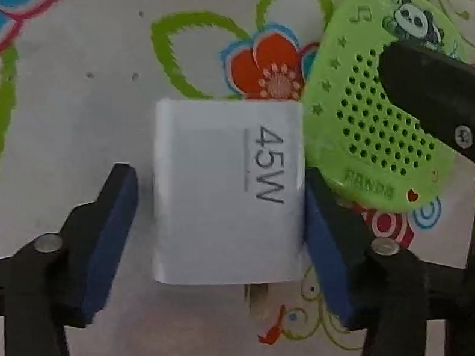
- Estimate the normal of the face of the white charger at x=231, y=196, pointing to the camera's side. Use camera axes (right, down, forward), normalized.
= [0.09, 0.04, -1.00]
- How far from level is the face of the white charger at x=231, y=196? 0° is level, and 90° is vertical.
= 2 degrees.
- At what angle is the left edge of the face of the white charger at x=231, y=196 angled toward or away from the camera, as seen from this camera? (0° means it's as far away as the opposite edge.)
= 4 degrees toward the camera.
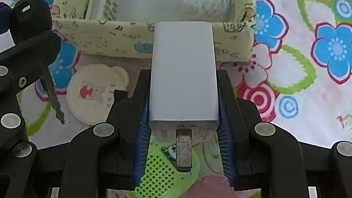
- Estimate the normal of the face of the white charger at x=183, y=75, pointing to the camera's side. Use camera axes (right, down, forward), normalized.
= [0.01, -0.37, -0.93]
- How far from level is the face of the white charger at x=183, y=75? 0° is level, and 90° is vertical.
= 13 degrees.
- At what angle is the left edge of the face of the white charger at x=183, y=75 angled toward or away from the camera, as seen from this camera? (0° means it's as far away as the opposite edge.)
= 2 degrees toward the camera.
